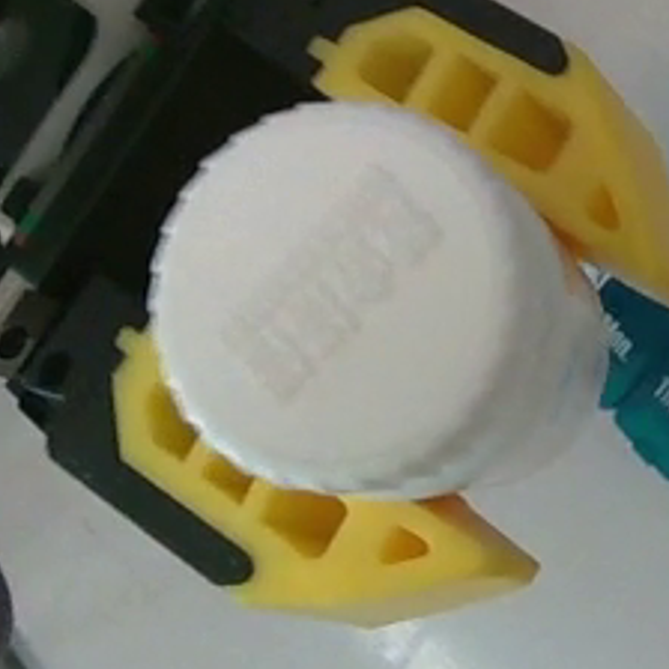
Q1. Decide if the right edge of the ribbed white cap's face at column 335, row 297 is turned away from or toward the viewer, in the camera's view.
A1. Toward

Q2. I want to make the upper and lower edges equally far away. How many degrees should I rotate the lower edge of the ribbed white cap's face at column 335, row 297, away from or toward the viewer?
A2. Turn it 8 degrees away from the viewer

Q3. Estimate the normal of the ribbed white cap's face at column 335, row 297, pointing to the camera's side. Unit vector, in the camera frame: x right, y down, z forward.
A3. x=-0.25, y=-0.11, z=-0.96

